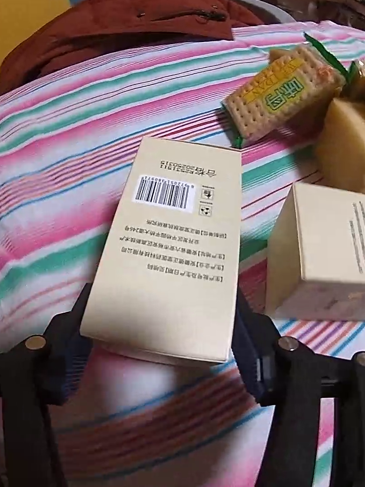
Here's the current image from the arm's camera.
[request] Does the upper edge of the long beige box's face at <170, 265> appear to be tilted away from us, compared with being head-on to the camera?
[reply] Yes
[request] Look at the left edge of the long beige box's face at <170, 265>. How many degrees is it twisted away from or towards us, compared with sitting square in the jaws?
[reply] 0°
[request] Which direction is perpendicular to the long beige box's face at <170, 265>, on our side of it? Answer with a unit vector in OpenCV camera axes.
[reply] x=0.08, y=-0.48, z=-0.88
